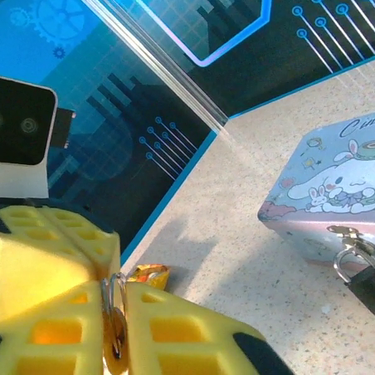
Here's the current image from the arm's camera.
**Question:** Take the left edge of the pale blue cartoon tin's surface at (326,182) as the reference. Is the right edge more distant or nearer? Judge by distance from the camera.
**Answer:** nearer

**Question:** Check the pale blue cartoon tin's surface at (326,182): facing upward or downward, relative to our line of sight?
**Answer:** upward

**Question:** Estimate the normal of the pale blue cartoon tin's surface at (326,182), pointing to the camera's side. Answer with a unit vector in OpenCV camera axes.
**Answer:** x=-0.68, y=-0.64, z=-0.36

